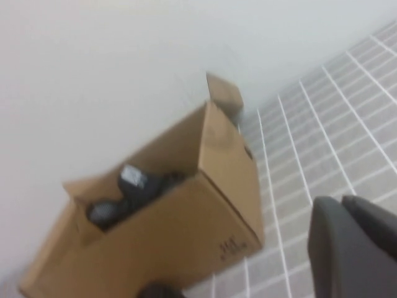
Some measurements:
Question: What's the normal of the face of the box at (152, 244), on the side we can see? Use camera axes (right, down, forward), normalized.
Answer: x=-0.06, y=0.47, z=-0.88

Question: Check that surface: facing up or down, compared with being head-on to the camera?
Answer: Down

